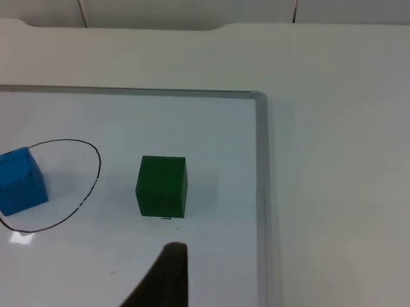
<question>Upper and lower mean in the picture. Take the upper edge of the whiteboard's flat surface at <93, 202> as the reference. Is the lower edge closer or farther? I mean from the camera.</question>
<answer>Closer</answer>
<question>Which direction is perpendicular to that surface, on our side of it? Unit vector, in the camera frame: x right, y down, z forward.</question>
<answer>(-0.03, -0.68, -0.74)</answer>
